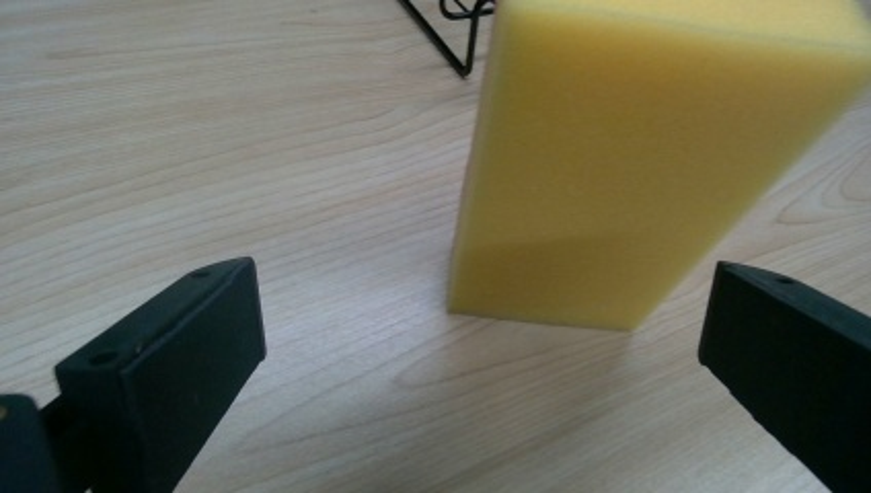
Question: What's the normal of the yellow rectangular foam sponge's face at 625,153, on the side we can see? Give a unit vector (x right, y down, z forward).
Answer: x=-0.10, y=0.78, z=-0.61

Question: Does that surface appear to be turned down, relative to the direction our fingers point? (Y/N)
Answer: Y

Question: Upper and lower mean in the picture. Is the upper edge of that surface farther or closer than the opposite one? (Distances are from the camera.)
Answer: closer

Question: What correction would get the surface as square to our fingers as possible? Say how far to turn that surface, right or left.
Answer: turn it 7 degrees right

